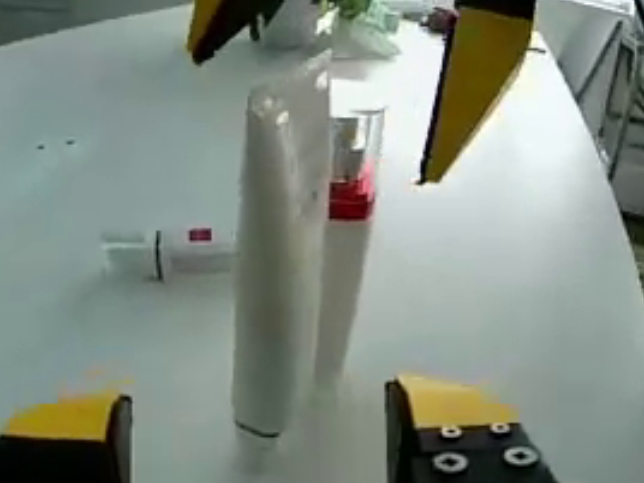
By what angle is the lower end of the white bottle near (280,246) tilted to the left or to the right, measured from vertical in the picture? 4° to the left.
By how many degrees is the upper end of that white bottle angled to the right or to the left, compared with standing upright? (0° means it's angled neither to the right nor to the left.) 1° to the left.
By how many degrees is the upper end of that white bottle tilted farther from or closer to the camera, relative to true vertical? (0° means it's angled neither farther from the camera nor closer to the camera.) 0°.
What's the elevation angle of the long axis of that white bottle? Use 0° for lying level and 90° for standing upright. 89°.
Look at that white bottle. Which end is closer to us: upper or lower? The upper end.
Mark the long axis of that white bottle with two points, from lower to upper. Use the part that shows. (267,439) and (291,51)
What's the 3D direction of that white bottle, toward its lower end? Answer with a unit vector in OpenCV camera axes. (-0.09, 0.83, 0.56)
